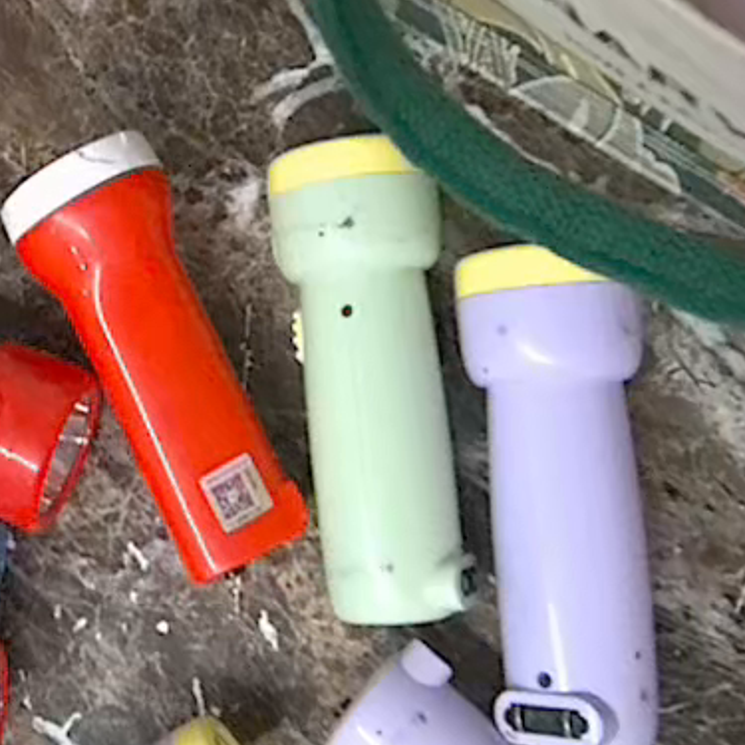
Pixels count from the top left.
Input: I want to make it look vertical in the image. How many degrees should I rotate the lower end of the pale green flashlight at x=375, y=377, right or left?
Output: Turn it 7 degrees left.
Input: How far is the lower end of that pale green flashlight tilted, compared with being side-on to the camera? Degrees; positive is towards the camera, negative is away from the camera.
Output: 1
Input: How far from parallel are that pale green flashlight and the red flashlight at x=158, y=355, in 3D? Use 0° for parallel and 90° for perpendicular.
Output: 20 degrees.
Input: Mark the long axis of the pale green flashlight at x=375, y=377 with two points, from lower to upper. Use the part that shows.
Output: x=406, y=625 and x=345, y=138
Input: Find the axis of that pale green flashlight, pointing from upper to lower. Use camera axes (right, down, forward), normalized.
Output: x=0.12, y=0.99, z=-0.02
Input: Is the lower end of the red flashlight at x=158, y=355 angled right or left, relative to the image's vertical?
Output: Right.
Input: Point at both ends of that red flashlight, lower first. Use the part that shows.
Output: x=255, y=559 and x=65, y=156
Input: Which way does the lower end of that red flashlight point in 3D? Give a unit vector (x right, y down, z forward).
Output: x=0.45, y=0.89, z=0.05
